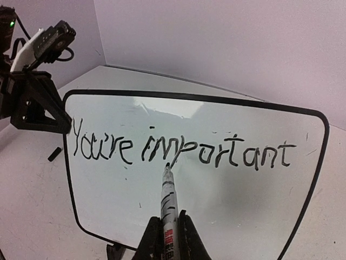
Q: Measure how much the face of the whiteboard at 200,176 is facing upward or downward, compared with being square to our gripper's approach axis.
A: Upward by 17 deg.
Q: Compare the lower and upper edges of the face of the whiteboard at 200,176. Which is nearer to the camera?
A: The upper edge.
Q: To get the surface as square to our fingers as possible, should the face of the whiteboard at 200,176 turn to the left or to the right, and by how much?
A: Turn it to the right by 15 deg.
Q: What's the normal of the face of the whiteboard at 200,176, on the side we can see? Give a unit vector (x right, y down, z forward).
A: (-0.23, 0.16, -0.96)
